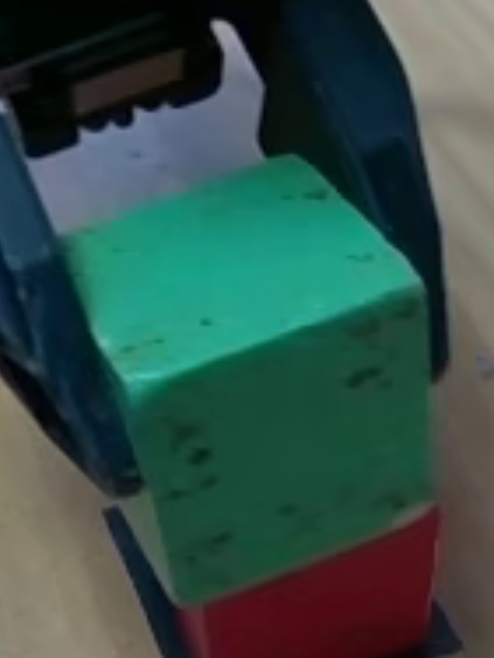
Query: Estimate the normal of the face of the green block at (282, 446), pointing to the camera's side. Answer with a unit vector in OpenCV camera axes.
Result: (0.37, 0.52, -0.77)
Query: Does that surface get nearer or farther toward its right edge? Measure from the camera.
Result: Farther
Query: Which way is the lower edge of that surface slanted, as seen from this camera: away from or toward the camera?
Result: Away from the camera
